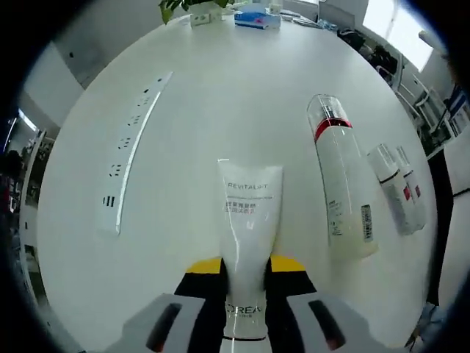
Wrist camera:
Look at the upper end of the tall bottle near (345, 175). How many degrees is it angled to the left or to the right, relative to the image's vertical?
11° left

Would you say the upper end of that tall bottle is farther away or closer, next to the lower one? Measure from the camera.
Farther away

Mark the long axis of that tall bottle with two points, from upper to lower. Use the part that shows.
(319, 94) and (351, 259)

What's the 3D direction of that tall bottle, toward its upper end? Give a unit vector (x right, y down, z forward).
[0.03, -0.93, 0.36]

